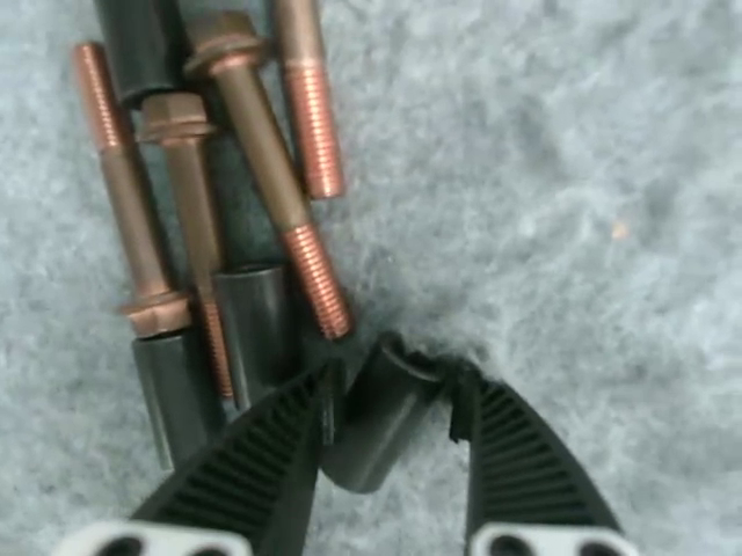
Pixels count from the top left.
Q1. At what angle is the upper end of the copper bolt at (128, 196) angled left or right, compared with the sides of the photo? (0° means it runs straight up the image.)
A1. 15 degrees left

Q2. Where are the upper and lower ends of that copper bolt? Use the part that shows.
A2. (88, 42) and (165, 333)

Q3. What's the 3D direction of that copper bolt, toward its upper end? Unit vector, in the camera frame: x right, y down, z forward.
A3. x=-0.25, y=-0.97, z=-0.02

